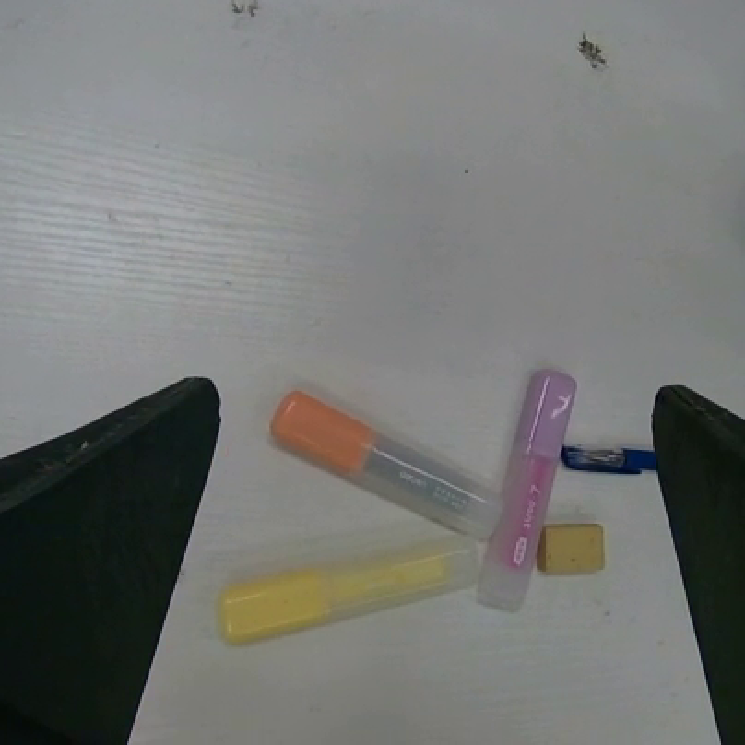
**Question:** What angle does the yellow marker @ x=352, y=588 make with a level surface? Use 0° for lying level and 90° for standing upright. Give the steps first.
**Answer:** Ends: left x=220, y=620; right x=476, y=559
Axis, right to left (right, down, forward): (-0.94, 0.10, -0.32)
Up: (0.21, -0.10, -0.97)
Result: 6°

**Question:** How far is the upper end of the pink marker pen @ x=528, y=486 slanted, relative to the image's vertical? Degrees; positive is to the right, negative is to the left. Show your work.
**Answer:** Ends: upper x=556, y=371; lower x=498, y=608
Result: 14

